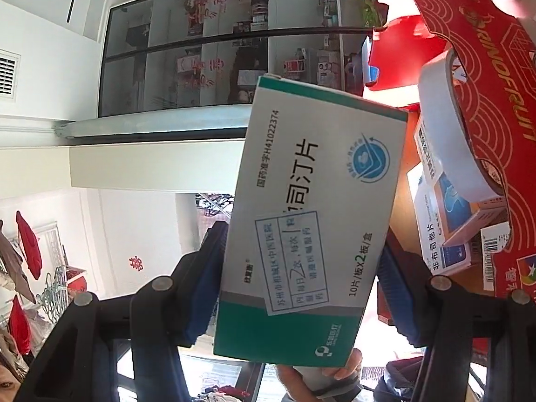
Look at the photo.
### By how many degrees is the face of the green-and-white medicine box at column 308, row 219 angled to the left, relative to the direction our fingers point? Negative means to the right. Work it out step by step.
Normal (right, down, forward): x=-0.01, y=0.07, z=-1.00
Fingers: x=0.11, y=-0.42, z=0.90
Result: -6

